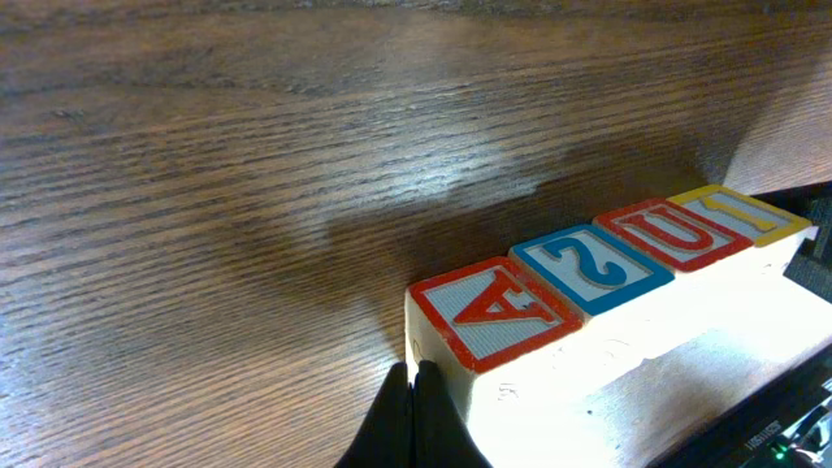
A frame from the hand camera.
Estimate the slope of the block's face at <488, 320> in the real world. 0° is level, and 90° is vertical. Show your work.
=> Normal (right, down, forward): [-0.02, -0.85, -0.53]
Up: [0.45, 0.48, -0.76]
Result: 89 deg
